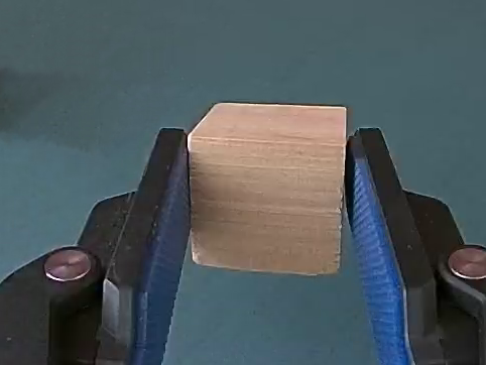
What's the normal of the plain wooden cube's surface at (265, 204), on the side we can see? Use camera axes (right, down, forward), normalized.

x=-0.18, y=0.55, z=-0.82

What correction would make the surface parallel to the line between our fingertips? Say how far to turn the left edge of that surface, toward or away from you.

turn it toward me by 8°

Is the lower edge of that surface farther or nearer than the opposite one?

farther

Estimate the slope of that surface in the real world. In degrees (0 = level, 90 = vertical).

60°

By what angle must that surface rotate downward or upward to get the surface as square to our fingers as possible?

0°

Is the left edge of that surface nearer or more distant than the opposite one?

more distant

